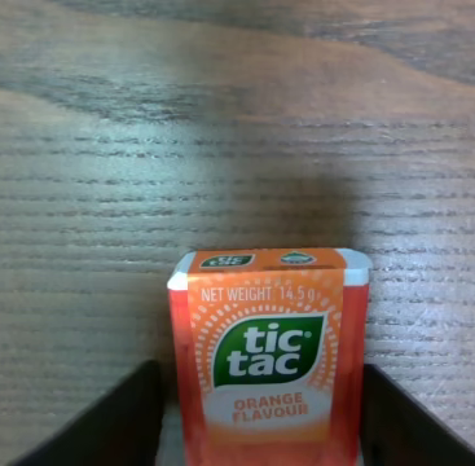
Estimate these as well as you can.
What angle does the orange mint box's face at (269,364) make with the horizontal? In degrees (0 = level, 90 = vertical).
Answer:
1 deg.
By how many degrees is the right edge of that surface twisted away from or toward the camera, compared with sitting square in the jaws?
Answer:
Away by 5 deg.
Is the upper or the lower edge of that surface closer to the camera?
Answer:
Upper.
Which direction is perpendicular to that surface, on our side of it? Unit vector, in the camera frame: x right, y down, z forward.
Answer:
x=-0.01, y=0.20, z=-0.98
